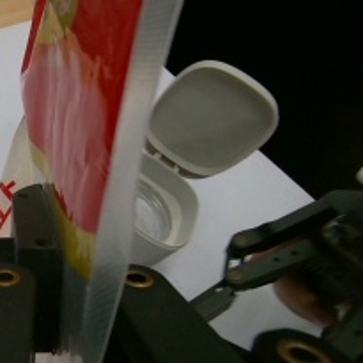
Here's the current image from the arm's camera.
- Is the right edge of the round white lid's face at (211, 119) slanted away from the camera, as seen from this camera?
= no
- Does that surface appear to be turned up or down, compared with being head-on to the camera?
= down
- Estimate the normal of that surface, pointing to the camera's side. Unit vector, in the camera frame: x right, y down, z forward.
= (-0.21, 0.59, -0.78)
